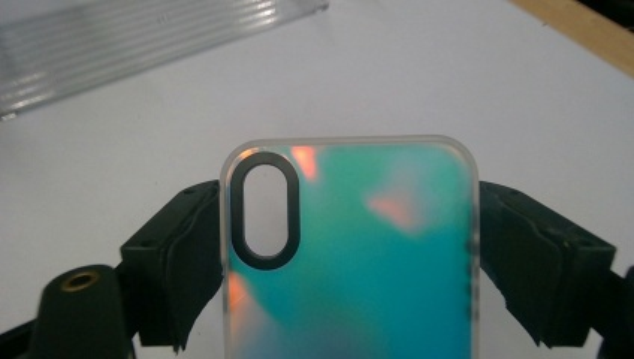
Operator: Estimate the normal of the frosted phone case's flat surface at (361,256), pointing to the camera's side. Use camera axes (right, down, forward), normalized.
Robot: [0.00, 0.02, -1.00]
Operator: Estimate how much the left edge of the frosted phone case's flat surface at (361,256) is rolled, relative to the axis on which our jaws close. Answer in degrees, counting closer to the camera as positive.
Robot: -1
